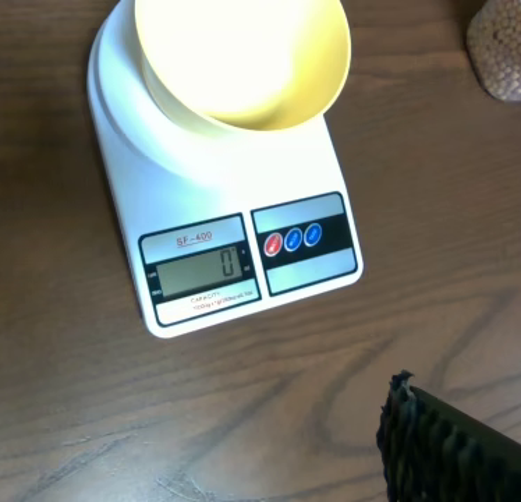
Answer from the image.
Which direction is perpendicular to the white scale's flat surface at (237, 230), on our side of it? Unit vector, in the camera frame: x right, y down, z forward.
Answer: x=0.43, y=-0.07, z=-0.90
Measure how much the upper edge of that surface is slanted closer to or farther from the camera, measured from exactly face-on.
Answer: Farther by 7 degrees
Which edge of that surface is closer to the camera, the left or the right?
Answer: Left
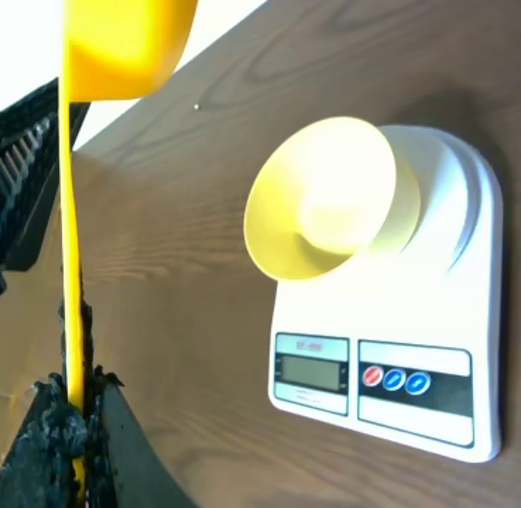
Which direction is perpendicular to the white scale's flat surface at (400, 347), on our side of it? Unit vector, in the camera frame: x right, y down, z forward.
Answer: x=-0.71, y=-0.15, z=-0.69
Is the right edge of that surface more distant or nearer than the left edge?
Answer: Nearer
